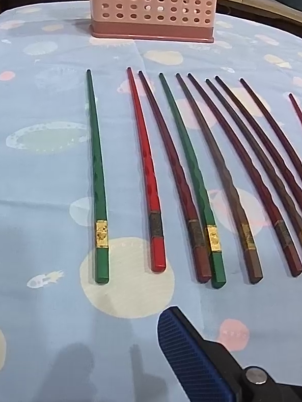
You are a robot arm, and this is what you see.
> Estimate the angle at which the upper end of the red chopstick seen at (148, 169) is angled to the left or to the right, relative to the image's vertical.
9 degrees to the left
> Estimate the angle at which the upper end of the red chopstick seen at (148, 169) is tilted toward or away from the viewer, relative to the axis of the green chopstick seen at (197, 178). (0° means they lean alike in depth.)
0 degrees
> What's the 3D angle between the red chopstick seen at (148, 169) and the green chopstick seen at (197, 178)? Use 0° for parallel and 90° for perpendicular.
1 degree
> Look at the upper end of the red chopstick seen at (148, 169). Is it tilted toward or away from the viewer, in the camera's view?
away from the viewer
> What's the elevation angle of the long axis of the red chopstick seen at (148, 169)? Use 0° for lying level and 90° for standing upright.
1 degree
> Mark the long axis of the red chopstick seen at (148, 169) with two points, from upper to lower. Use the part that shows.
(128, 67) and (159, 272)
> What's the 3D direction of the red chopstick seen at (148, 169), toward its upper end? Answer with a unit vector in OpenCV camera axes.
[-0.09, -0.76, 0.64]
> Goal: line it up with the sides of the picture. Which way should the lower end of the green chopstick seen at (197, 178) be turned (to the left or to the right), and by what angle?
turn it 16 degrees to the left
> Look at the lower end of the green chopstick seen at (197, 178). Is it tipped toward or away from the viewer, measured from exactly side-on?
toward the viewer
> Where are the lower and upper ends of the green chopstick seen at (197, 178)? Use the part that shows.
(220, 287) and (159, 73)
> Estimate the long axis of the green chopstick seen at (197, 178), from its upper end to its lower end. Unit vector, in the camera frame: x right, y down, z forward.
[0.10, 0.76, -0.64]
